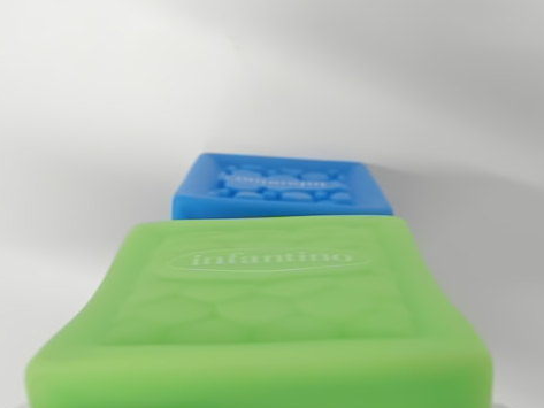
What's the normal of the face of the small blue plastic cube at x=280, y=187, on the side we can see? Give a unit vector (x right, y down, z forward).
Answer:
[0.06, -0.95, -0.29]
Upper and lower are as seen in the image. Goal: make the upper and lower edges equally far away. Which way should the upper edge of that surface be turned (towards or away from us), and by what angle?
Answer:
turn it towards us by 75 degrees
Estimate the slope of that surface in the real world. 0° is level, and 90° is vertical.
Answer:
89 degrees
